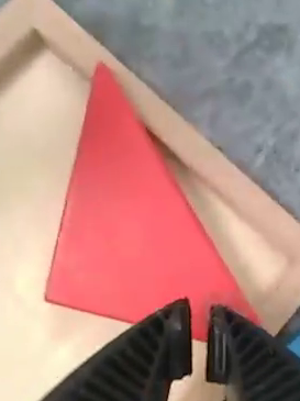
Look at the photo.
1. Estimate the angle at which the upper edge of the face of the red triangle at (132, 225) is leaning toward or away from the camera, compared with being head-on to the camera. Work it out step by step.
Normal (right, down, forward): x=-0.04, y=-0.09, z=-1.00
Result: 2 degrees away
